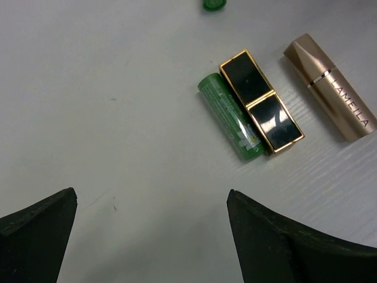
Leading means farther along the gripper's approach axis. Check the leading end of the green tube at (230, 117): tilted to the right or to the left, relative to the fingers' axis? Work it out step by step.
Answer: Ends: upper (205, 77); lower (255, 157)
Axis, lower to upper (right, down, forward): x=-0.50, y=-0.85, z=0.18
Fingers: x=-0.07, y=-0.71, z=0.70
Result: Left
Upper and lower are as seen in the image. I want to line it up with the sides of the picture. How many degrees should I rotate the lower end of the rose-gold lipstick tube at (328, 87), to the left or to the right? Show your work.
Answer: Ends: lower (365, 135); upper (294, 41)
Result: Turn it left by 37°
